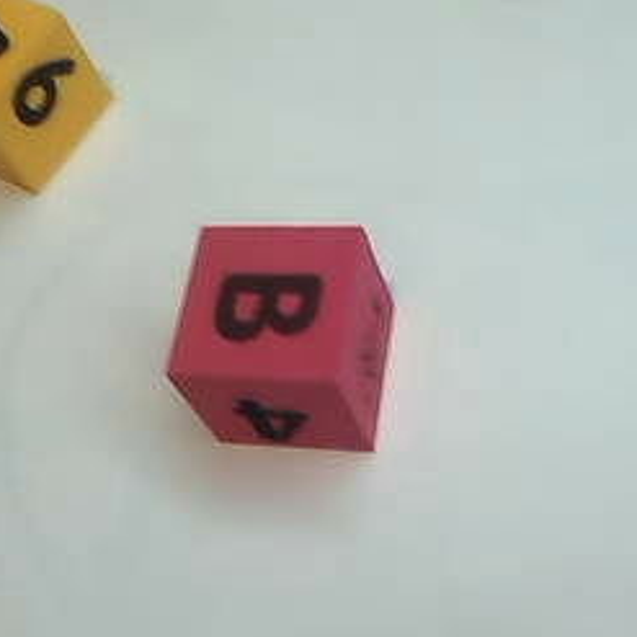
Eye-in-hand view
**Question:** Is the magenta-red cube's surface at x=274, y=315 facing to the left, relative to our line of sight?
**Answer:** Yes

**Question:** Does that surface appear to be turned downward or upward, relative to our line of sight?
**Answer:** Up

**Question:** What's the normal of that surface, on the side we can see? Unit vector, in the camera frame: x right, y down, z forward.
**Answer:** x=-0.23, y=-0.48, z=-0.85

